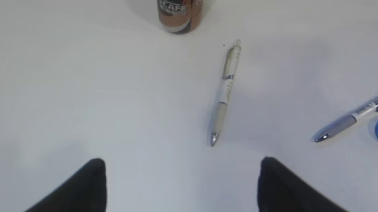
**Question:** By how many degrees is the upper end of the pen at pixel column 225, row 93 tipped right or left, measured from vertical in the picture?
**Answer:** Right by 12°

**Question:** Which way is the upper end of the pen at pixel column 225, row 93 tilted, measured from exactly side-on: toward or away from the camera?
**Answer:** Away from the camera

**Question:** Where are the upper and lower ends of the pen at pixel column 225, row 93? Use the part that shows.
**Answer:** column 237, row 39 and column 213, row 147

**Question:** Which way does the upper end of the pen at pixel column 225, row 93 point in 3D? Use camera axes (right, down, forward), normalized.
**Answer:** [0.24, -0.91, 0.35]

